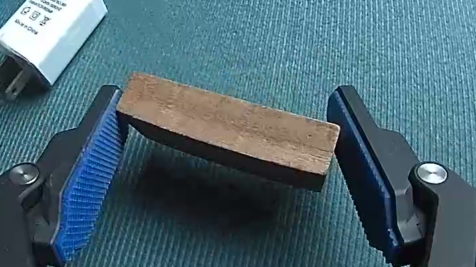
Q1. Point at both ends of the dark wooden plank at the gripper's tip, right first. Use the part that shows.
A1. (332, 160) and (120, 94)

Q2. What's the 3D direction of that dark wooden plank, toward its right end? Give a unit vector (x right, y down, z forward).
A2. (0.93, 0.29, -0.24)

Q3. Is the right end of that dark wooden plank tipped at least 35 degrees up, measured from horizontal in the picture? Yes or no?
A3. no

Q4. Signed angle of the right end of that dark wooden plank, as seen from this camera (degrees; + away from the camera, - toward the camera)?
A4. -17

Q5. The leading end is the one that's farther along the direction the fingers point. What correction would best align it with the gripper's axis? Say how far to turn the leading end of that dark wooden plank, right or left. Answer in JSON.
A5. {"turn": "right", "degrees": 68}

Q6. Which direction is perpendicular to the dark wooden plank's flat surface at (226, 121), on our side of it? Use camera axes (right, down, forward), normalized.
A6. (-0.16, -0.29, -0.94)

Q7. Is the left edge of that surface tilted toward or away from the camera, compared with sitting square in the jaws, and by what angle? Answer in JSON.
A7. {"direction": "away", "degrees": 10}

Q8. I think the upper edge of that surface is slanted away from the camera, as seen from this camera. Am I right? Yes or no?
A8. yes

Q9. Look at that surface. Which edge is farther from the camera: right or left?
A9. the left edge

